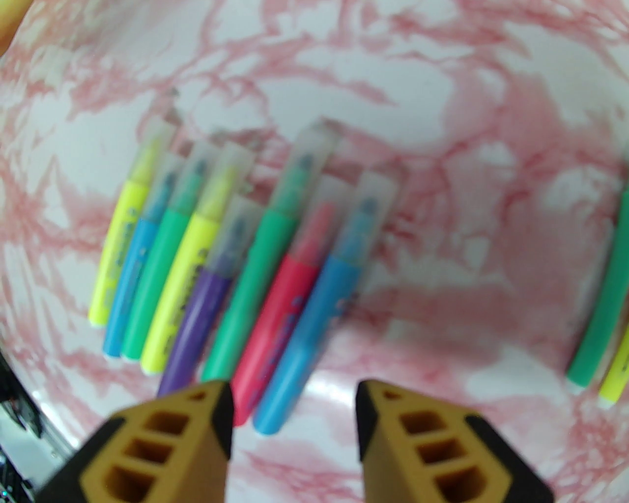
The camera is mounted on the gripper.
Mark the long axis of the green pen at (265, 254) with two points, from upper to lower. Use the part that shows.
(321, 123) and (213, 385)
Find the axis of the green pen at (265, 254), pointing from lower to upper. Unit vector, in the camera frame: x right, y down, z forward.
(0.39, -0.92, -0.09)
